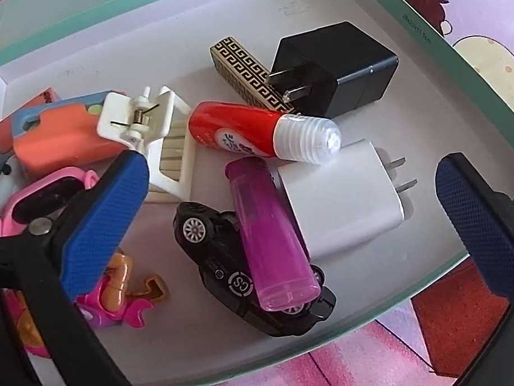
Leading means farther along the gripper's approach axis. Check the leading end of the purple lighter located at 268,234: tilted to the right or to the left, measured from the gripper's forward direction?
left

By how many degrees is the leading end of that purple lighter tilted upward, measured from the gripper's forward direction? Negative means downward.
3

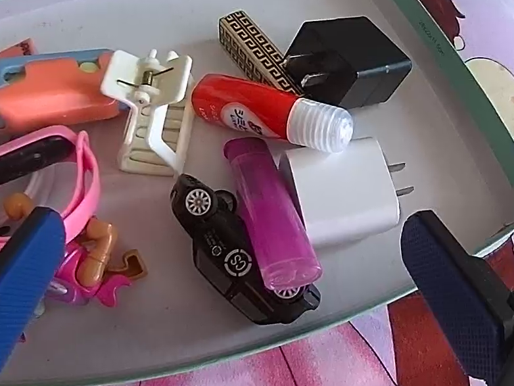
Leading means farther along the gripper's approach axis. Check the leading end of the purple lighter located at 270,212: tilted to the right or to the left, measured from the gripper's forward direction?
left

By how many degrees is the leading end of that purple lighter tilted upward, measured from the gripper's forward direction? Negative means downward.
12

